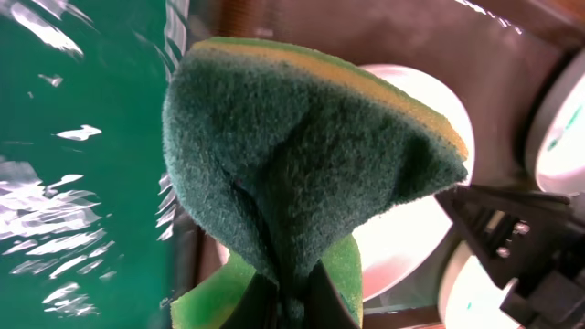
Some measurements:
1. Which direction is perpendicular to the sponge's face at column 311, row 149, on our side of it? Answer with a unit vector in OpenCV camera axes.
(0.02, 0.37, -0.93)
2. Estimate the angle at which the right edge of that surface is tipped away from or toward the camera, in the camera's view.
Away by 5°.
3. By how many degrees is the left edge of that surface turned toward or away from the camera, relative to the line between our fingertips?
Toward by 1°.
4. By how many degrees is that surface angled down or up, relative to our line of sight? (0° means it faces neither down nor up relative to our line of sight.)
Down by 19°.
